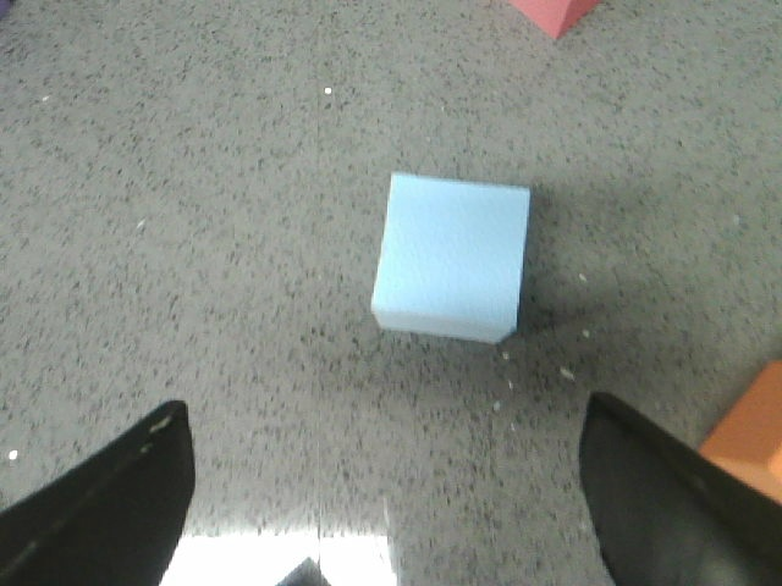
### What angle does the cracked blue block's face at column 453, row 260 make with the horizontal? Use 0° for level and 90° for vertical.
1 deg

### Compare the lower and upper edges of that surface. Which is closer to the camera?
Lower

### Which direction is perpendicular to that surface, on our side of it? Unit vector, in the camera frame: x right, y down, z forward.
[-0.02, -0.20, -0.98]

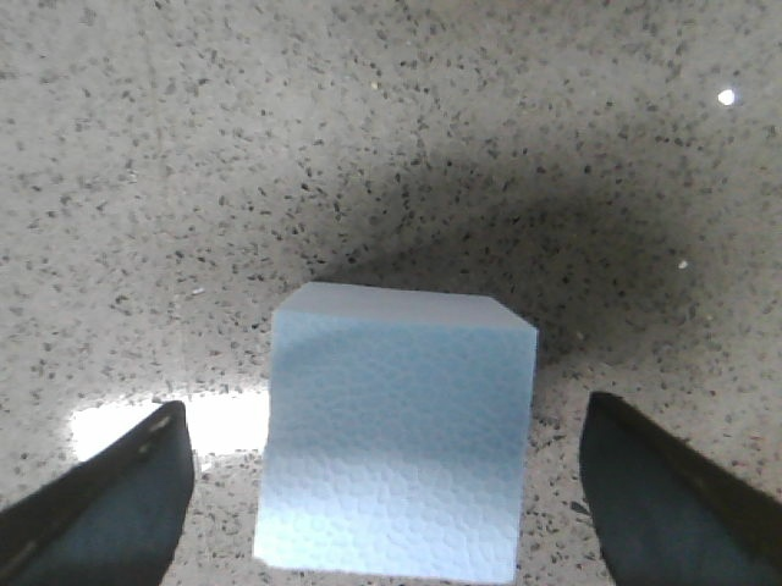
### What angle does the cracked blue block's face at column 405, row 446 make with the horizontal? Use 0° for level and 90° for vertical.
1 deg

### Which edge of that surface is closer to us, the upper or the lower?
Upper

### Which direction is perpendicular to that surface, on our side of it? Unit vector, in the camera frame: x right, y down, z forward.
[0.03, 0.09, -1.00]

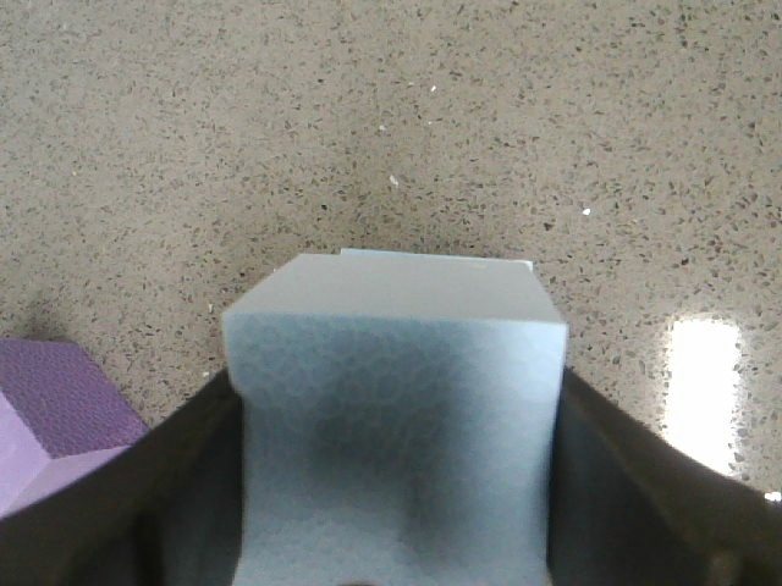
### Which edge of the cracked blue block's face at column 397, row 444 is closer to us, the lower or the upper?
Upper

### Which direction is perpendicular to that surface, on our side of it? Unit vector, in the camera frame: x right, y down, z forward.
[-0.03, 0.24, -0.97]

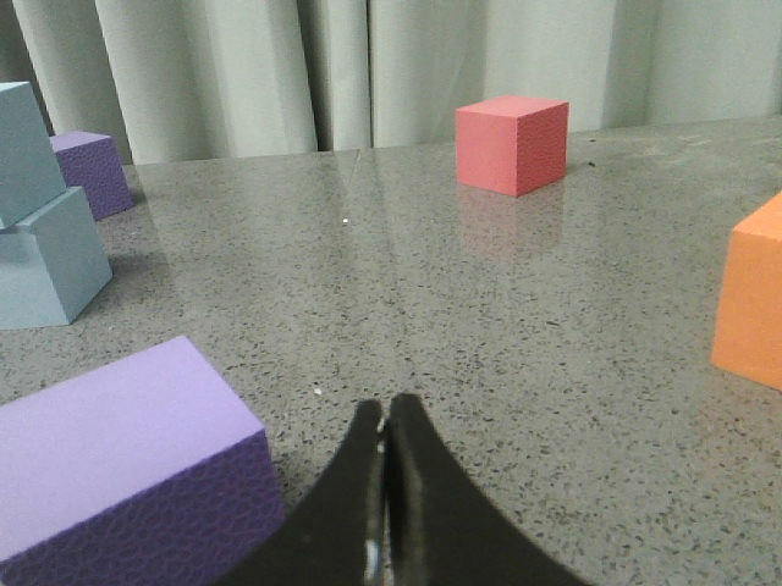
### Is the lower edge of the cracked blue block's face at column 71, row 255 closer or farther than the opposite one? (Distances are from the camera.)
Closer

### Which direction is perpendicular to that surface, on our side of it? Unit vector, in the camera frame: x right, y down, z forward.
[0.99, -0.10, -0.06]

